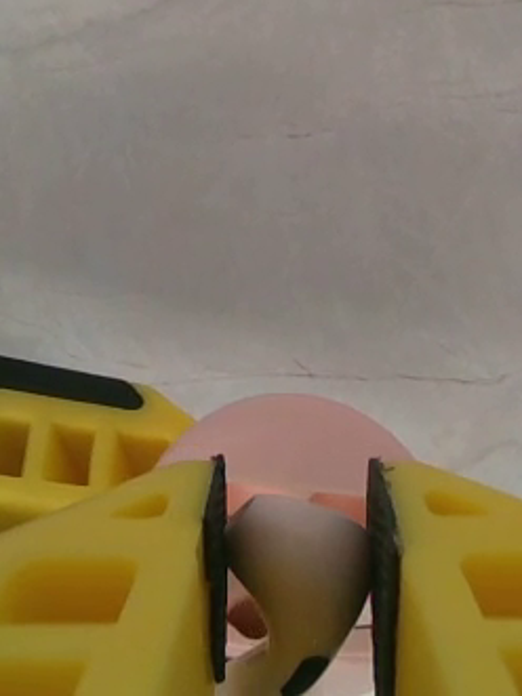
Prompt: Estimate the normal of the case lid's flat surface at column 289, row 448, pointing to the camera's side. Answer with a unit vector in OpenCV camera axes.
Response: (0.01, -0.73, -0.68)

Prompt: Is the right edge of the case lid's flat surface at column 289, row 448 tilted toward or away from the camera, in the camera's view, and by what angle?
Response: Away from the camera by 3 degrees

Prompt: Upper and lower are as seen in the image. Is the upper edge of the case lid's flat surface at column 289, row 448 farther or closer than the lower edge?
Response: Farther

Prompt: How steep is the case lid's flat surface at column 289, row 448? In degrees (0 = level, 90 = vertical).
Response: 51 degrees

